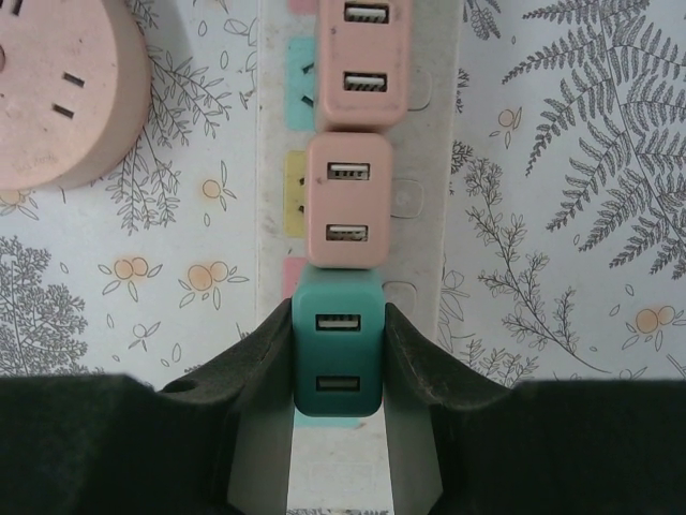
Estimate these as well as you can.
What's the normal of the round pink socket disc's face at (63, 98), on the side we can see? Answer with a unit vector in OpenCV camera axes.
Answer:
(0.02, 0.18, -0.98)
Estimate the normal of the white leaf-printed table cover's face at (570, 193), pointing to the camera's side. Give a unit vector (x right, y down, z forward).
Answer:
(0.01, 0.19, -0.98)
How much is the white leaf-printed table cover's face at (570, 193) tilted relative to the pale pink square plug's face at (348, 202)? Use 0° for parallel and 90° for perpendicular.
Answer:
4°
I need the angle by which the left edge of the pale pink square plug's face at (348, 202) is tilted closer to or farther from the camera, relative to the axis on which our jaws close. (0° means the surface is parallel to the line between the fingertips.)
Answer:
farther by 2°
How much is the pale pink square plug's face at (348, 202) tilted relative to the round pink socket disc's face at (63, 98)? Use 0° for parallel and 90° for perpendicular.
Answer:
4°
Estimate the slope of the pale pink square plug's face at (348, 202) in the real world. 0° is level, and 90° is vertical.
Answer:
4°
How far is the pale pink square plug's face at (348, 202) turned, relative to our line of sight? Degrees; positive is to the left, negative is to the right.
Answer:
2
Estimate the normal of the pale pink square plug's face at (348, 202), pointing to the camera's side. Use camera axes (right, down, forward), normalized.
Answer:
(-0.05, 0.18, -0.98)
